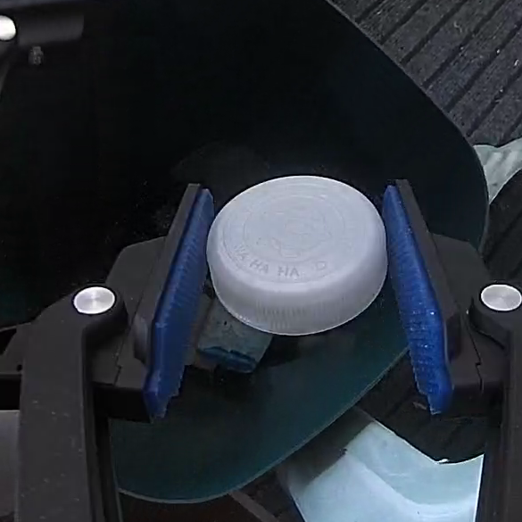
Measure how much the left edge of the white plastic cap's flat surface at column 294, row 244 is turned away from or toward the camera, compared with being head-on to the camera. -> Away by 4°
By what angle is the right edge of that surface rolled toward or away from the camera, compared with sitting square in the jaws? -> Toward by 3°
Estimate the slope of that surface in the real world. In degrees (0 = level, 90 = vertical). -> 30°
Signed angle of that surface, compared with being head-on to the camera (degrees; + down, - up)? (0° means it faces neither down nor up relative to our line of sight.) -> -34
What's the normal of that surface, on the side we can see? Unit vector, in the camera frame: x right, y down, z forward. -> x=-0.10, y=-0.54, z=-0.84
